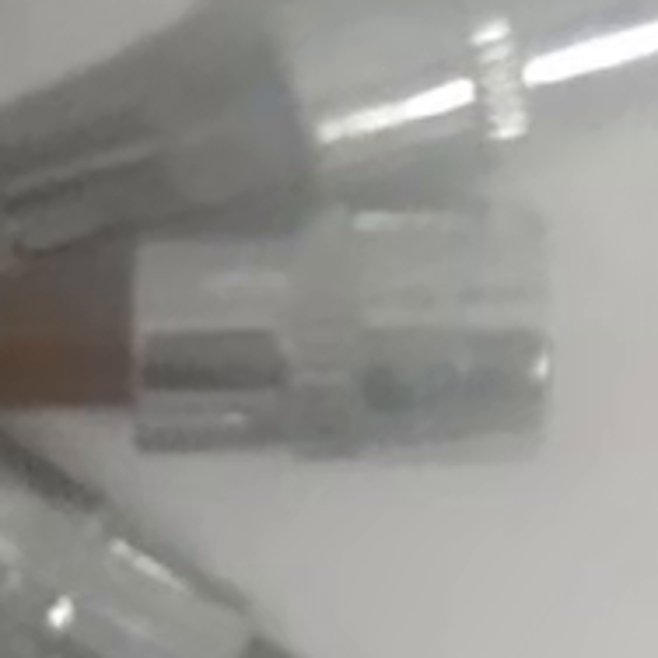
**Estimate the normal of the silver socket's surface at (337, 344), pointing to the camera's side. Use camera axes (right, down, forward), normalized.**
[0.11, -0.04, -0.99]

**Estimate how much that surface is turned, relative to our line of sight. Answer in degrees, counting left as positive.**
-7

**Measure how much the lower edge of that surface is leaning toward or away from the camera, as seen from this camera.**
Toward by 2 degrees.

